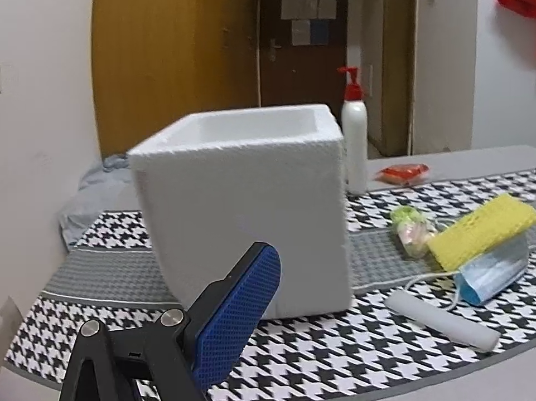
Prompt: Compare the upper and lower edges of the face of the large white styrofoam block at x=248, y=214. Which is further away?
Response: The lower edge.

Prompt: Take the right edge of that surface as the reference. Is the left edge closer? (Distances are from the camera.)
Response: No.

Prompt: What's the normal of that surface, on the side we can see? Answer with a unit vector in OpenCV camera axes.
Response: (-0.08, 0.40, -0.92)

